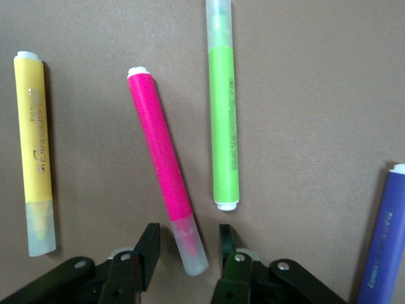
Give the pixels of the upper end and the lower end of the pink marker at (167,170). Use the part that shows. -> (138,66) and (197,274)
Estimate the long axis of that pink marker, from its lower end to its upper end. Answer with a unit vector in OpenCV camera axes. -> [-0.27, -0.96, -0.04]
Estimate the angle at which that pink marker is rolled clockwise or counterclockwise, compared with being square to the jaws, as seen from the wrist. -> 14 degrees counterclockwise.
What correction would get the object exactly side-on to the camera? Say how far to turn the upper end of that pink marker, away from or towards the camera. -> Turn it 5 degrees away from the camera.
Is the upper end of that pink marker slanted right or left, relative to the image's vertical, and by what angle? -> 16 degrees left.
